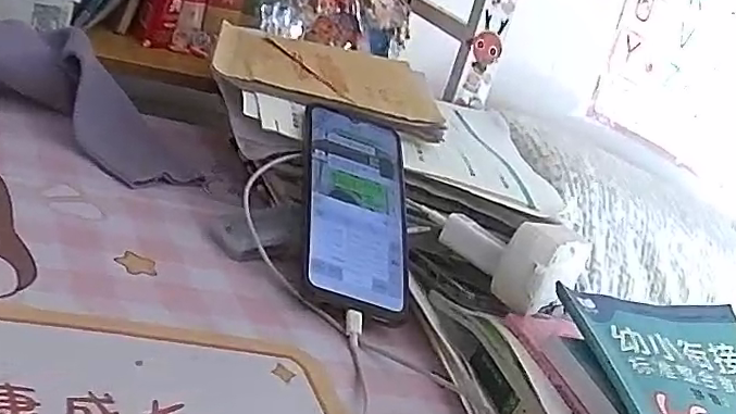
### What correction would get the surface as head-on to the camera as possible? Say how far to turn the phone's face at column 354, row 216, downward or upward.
turn it downward by 37°

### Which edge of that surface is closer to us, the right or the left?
the left edge

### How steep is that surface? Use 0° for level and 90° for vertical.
29°

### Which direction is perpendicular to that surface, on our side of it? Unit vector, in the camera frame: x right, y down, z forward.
x=0.41, y=-0.57, z=-0.71

